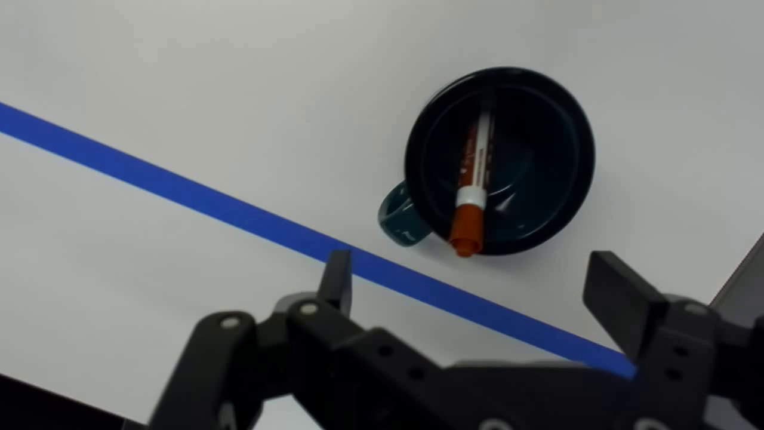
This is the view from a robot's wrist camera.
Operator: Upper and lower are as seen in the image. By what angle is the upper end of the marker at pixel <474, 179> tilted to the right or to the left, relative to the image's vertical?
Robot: 8 deg right.
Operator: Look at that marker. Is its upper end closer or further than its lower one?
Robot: Further.
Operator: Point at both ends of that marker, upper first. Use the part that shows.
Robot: <486, 99> and <462, 257>
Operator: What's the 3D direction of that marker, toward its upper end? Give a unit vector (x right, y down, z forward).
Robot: x=0.22, y=-0.84, z=0.50
